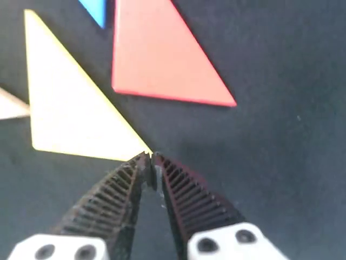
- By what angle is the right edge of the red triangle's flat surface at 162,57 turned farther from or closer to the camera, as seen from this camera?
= Farther by 7°
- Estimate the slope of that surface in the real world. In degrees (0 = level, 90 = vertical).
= 2°
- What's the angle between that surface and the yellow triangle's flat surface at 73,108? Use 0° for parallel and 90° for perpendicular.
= 2°
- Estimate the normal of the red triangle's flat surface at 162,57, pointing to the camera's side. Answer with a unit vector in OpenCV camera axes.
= (0.15, 0.36, -0.92)
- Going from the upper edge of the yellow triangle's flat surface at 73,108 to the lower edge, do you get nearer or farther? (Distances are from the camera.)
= Farther
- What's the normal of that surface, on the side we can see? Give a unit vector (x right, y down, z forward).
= (0.13, 0.39, -0.91)
